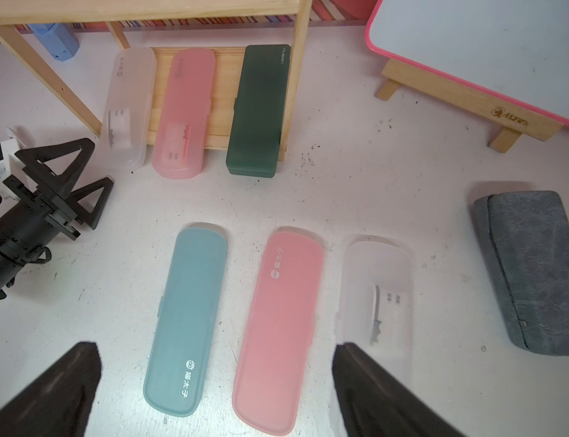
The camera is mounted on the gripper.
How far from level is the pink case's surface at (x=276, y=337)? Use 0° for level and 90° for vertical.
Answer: 1 degree
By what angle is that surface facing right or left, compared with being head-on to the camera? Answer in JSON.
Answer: {"direction": "right", "degrees": 2}
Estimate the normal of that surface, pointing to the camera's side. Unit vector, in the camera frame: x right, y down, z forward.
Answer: [0.07, -0.28, -0.96]
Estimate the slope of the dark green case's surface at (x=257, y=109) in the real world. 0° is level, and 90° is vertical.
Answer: 4 degrees
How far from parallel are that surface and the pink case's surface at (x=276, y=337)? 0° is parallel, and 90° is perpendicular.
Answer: 2 degrees
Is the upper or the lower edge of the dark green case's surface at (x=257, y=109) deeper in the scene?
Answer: Upper
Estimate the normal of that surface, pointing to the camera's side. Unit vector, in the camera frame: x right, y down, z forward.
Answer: [0.03, -0.28, -0.96]
